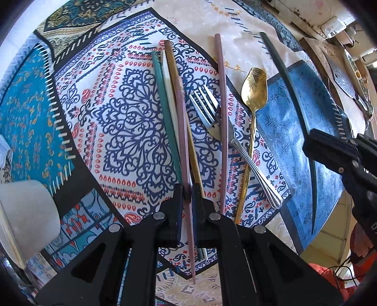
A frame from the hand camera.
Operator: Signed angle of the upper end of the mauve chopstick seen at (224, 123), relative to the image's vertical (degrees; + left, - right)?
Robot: 2
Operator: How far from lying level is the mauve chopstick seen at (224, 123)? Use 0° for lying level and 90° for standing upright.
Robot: 3°.
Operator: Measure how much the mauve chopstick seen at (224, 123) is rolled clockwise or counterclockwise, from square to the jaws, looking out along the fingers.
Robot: 0°.
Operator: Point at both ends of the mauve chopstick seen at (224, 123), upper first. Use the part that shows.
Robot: (216, 33) and (221, 214)
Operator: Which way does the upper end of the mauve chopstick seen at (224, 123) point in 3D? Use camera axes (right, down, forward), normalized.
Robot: [0.00, -1.00, -0.03]
